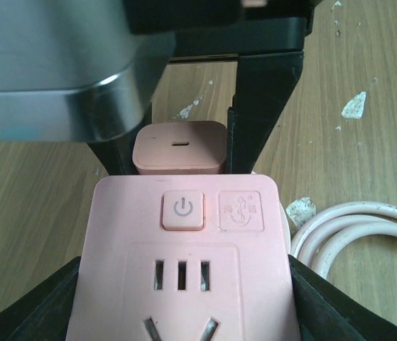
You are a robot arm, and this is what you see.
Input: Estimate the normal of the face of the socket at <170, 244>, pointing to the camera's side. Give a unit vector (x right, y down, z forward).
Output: (-0.01, -0.50, -0.86)
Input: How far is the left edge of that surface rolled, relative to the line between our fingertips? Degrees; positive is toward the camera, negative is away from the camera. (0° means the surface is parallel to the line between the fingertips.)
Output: -2
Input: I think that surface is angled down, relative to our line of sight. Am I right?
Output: No.
